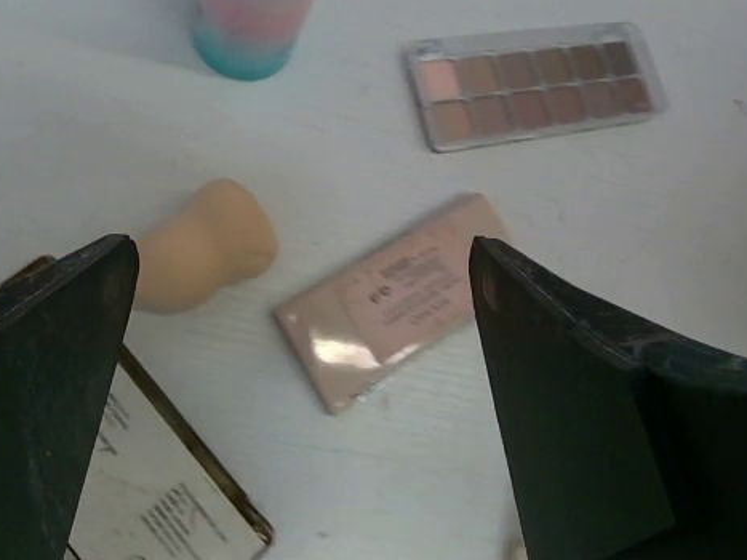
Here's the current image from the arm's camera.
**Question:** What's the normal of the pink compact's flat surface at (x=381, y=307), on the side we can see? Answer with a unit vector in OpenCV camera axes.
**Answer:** [0.31, -0.14, -0.94]

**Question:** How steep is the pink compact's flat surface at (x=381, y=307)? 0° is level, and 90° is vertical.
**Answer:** 1 degree

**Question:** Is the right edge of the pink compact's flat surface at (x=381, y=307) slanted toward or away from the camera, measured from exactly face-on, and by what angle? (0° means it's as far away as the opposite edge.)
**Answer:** Away from the camera by 19 degrees

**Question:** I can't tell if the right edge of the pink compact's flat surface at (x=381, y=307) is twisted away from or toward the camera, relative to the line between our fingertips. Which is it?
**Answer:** Away from the camera

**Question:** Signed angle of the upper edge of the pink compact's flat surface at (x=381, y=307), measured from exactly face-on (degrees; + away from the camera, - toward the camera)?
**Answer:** 6

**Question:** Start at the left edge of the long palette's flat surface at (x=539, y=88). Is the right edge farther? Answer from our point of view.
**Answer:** Yep

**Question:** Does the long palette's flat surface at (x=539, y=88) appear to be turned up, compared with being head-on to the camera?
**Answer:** Yep

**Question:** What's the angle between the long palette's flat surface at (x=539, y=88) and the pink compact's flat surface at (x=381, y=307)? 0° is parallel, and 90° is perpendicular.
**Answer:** 0 degrees

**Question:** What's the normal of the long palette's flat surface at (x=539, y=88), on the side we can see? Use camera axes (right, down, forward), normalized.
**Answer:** [0.31, -0.14, -0.94]

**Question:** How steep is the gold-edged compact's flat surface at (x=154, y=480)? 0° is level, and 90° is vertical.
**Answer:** 0 degrees

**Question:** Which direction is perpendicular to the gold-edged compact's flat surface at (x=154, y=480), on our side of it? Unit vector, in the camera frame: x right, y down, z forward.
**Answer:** [0.32, -0.14, -0.94]

